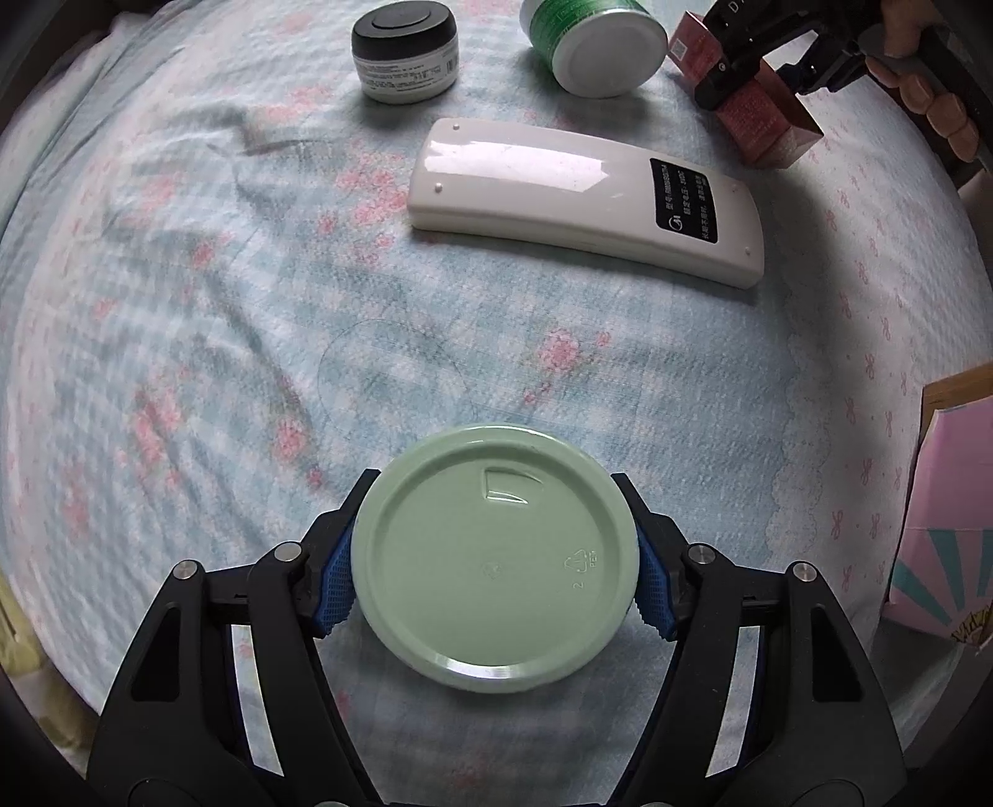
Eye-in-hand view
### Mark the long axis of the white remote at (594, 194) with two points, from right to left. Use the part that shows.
(770, 247) and (410, 172)

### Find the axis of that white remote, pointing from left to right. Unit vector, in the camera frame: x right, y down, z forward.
(0.99, 0.14, 0.00)

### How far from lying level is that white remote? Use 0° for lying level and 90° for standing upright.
1°

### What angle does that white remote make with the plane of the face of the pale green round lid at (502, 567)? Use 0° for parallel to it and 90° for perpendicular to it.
2°

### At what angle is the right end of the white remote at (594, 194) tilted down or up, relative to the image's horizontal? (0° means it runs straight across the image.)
down by 12°

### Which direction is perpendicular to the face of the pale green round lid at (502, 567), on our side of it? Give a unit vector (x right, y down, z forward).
(0.01, -0.28, -0.96)

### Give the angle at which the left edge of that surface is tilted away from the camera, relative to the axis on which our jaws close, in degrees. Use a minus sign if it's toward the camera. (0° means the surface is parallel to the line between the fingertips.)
0

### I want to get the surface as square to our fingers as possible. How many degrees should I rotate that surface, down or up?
turn it down by 35°

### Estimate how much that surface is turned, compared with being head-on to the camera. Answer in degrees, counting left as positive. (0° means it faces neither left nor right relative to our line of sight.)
-1

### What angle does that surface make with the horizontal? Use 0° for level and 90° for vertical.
9°

